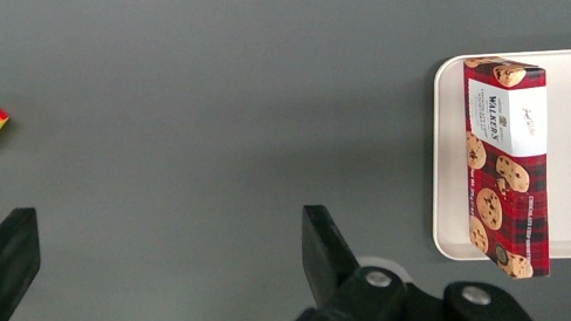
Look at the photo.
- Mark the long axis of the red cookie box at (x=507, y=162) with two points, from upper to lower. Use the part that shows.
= (x=504, y=56) and (x=511, y=276)
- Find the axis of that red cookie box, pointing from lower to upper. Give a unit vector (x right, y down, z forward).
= x=-0.05, y=-0.96, z=-0.29
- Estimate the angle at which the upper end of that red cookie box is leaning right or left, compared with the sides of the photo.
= left by 2 deg
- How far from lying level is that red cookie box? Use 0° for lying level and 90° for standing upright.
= 3 deg
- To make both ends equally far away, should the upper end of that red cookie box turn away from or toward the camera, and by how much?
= turn it away from the camera by 17 deg
